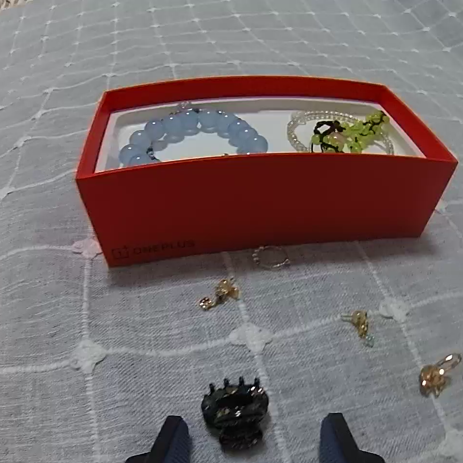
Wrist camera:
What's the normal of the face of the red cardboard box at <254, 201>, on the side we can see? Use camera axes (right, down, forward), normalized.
[0.14, 0.69, -0.71]
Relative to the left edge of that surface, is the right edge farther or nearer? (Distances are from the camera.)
farther
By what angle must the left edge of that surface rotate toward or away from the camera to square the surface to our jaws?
turn it 11° away from the camera
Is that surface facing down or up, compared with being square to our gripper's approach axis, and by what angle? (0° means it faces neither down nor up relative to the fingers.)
44° down
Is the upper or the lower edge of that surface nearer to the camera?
the upper edge
